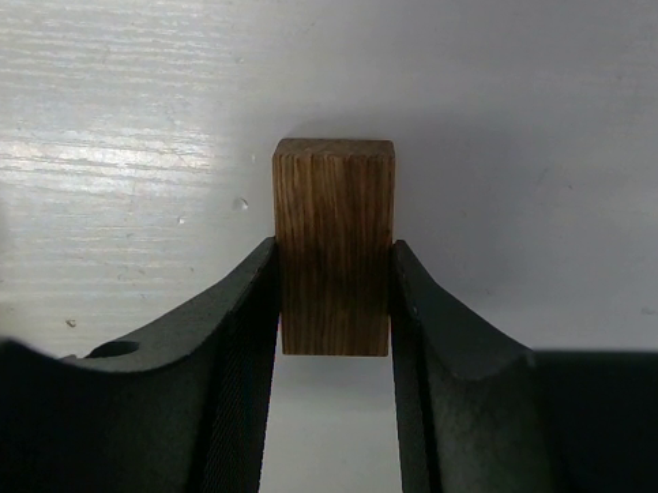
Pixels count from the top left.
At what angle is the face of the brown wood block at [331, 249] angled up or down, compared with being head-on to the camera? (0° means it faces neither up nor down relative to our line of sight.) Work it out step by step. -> Normal (right, down, forward): [-0.04, 0.44, -0.90]
Result: 26° down
